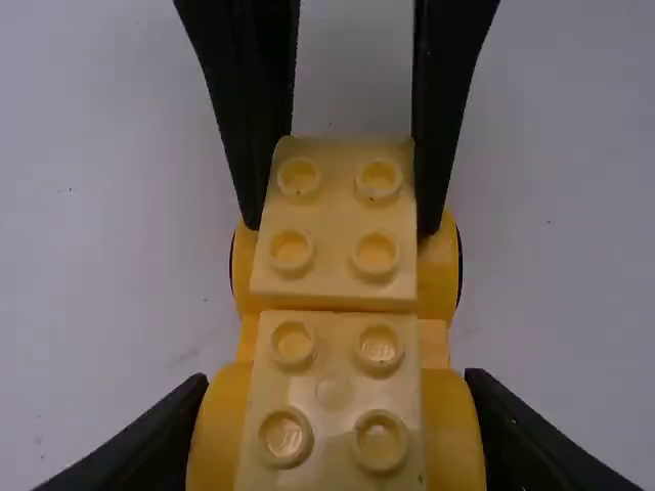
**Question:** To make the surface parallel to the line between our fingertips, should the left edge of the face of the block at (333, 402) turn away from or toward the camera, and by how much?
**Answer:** turn it toward the camera by 1 degree

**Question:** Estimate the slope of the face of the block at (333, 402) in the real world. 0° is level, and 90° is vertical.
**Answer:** 3 degrees

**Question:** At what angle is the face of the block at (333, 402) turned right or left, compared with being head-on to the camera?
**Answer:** left by 1 degree

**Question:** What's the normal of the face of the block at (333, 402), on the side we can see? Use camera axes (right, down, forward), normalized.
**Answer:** (-0.04, -0.48, -0.87)

